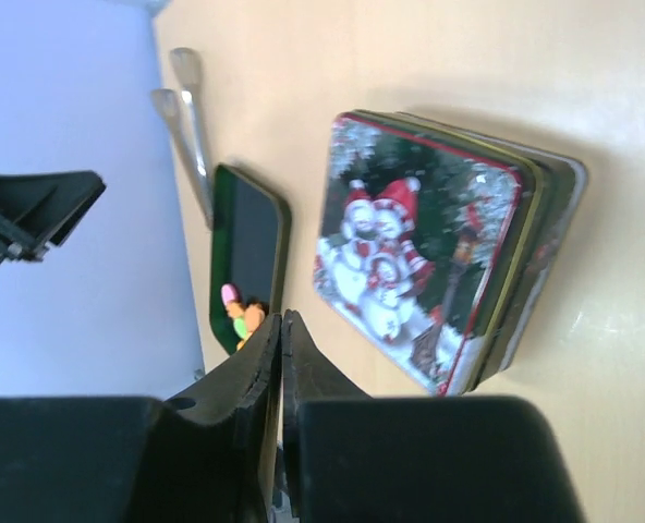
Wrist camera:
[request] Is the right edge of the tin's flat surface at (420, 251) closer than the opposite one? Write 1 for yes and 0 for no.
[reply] 1
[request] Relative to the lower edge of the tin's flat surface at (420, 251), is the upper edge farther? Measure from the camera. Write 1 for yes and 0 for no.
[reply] 0
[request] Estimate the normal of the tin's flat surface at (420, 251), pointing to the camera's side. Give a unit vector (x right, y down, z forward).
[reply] (-0.79, 0.16, -0.59)
